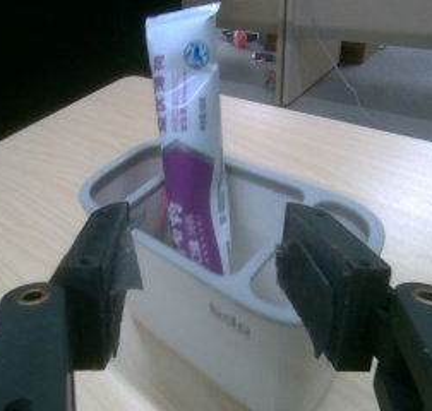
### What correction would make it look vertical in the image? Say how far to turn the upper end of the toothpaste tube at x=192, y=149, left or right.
turn it right by 6°

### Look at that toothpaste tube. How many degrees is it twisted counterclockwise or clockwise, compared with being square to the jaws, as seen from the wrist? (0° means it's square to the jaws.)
counterclockwise by 7°

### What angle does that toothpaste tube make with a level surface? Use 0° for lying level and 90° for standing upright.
69°

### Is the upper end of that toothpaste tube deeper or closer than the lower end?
closer

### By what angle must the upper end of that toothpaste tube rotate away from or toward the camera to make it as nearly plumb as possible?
turn it toward the camera by 21°

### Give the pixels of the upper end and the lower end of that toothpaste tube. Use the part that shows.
x=178, y=9 and x=205, y=276

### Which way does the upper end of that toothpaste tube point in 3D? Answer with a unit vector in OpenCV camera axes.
(-0.08, -0.93, -0.35)

